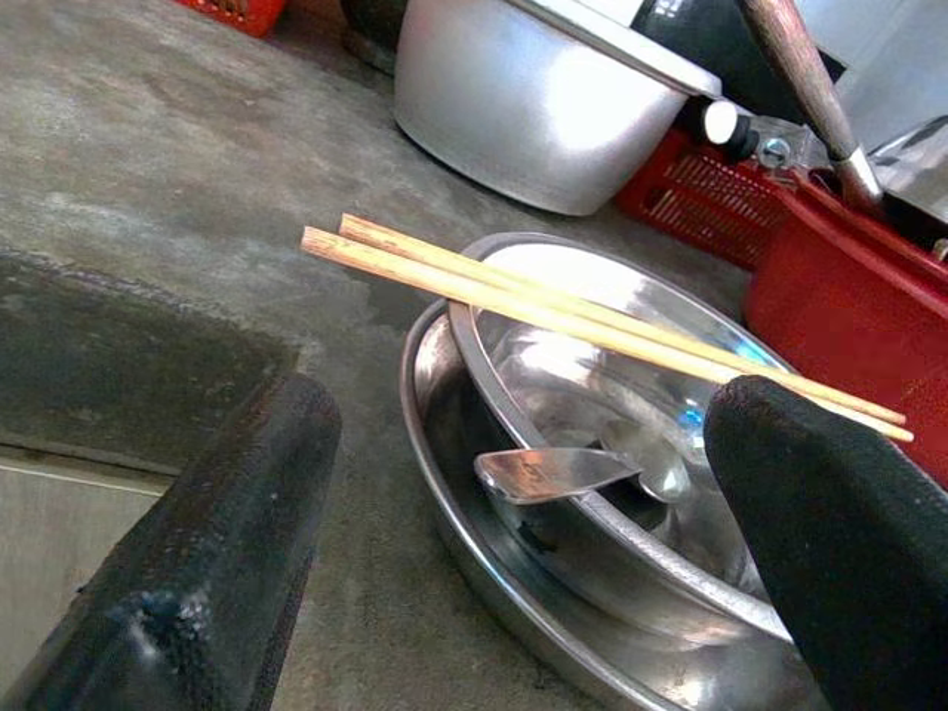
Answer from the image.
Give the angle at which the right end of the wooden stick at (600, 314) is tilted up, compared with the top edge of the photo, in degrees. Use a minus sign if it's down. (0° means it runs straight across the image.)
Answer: -19
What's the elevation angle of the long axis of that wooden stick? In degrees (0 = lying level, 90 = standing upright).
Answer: 3°
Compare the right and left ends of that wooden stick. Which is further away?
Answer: right
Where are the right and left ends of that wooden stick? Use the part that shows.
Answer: (905, 421) and (340, 223)
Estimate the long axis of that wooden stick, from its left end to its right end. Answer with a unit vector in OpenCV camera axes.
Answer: (0.92, 0.28, 0.27)
